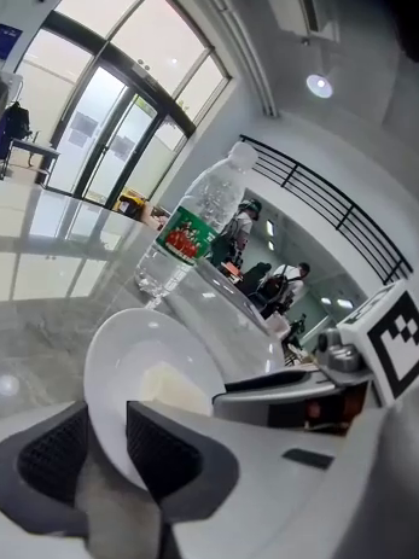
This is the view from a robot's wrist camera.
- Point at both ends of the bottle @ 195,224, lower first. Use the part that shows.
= 146,293 and 247,144
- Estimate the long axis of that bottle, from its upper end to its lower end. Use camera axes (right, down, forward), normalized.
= [-0.63, 0.77, 0.10]
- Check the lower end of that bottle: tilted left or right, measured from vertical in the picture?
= left
